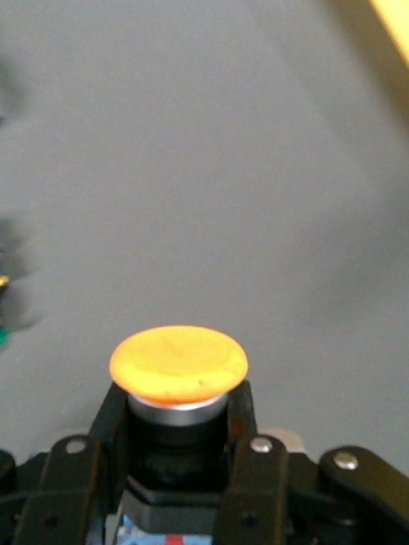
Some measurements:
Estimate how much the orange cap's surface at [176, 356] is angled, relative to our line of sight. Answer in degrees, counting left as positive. 2
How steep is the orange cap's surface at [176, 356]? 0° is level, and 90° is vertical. 83°
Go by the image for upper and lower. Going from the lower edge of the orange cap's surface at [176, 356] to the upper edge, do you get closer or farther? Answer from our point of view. farther
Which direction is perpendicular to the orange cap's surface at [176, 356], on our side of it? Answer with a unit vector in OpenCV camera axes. (0.00, -0.92, -0.38)
